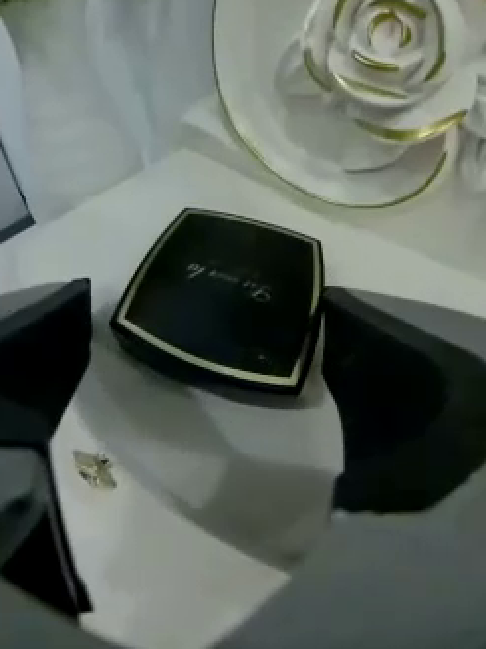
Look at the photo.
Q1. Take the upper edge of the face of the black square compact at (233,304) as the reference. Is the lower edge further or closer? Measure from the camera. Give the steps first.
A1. Normal (right, down, forward): x=0.06, y=-0.42, z=-0.91
Result: Closer.

